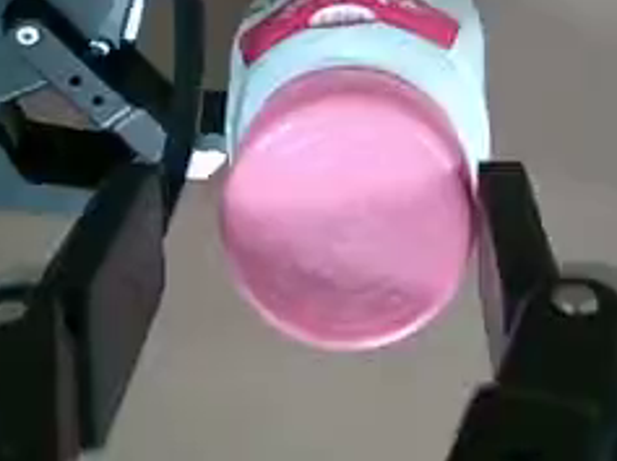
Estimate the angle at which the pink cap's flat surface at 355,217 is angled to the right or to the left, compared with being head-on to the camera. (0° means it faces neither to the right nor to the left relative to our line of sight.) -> Left by 3°.
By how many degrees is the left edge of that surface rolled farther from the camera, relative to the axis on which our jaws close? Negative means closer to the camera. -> 2
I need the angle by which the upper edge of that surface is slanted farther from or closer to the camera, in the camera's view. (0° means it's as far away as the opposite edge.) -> Closer by 10°.
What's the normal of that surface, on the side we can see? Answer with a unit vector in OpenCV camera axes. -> x=-0.10, y=0.19, z=-0.98
